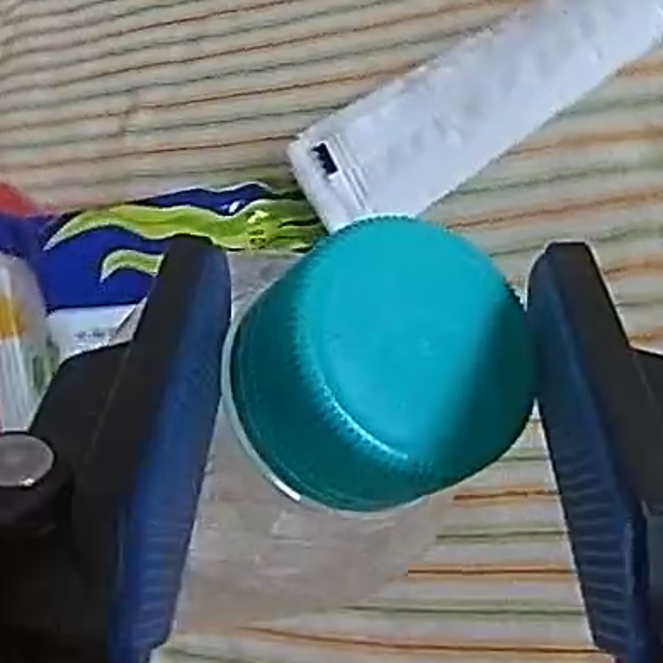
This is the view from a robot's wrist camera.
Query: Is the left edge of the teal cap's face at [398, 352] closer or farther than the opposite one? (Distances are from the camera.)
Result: closer
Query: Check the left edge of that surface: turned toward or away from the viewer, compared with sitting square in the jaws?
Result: toward
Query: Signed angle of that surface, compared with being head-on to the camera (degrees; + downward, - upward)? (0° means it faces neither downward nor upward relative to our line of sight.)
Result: -20
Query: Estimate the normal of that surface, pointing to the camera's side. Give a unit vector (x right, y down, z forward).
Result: [0.24, -0.34, -0.91]
